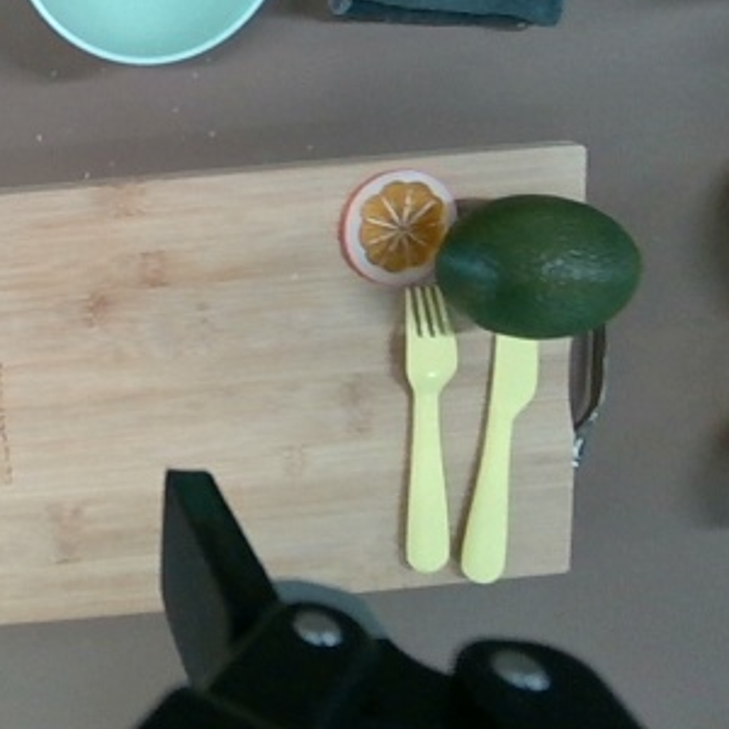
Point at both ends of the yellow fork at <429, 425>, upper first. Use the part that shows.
<431, 287> and <426, 571>
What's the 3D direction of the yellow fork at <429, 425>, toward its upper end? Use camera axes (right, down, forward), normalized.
x=0.03, y=-0.90, z=-0.44
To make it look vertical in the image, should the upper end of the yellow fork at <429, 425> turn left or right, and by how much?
Turn it 1 degree left
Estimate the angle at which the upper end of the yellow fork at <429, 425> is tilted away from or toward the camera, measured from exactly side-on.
29 degrees toward
